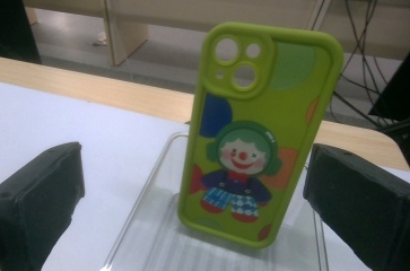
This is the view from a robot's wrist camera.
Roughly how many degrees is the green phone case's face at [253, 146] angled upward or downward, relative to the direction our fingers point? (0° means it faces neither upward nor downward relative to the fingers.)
5 degrees down

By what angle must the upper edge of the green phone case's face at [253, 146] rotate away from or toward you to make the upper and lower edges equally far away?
turn it 24 degrees away from me

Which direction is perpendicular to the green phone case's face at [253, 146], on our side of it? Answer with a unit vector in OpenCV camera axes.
(-0.17, 0.37, -0.92)

